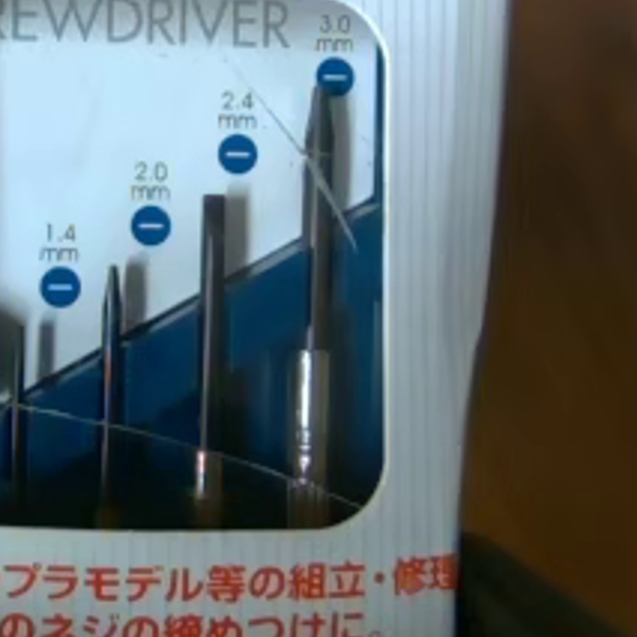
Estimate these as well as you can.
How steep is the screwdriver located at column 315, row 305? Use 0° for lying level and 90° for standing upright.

4°.

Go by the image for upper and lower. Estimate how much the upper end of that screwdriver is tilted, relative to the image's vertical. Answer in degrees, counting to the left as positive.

-3

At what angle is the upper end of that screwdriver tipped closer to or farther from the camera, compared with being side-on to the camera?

2° farther from the camera.

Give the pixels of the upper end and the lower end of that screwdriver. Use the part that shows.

column 325, row 85 and column 305, row 529

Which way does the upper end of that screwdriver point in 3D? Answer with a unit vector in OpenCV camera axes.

[0.05, -1.00, 0.03]

